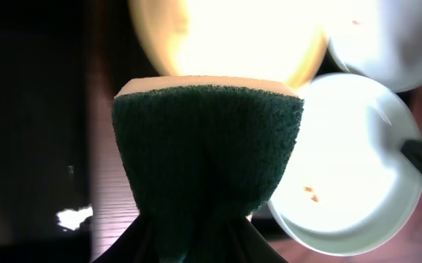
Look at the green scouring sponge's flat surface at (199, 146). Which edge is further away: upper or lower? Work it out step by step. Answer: Normal (right, down, forward): x=0.10, y=0.31, z=-0.95
Result: The lower edge.
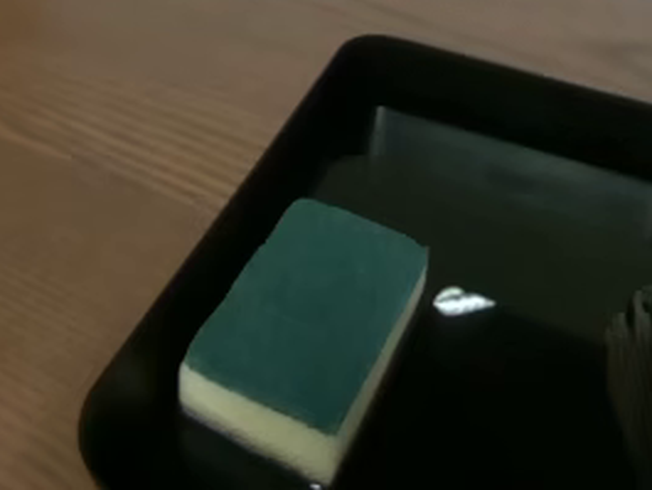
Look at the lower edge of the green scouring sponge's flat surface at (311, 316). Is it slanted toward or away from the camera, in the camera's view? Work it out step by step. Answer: Normal (right, down, forward): x=0.13, y=-0.69, z=-0.72
Result: Toward the camera.
